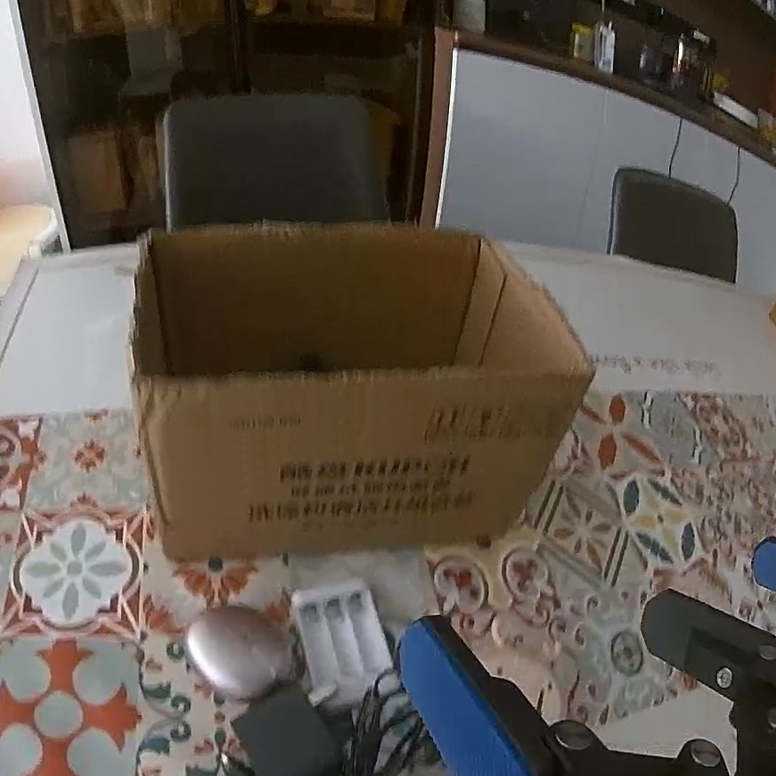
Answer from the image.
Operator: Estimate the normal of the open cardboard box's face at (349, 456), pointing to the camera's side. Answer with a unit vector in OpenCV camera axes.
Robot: x=0.22, y=0.68, z=-0.70
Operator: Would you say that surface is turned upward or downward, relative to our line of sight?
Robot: down
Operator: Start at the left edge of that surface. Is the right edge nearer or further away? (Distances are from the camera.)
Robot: further away
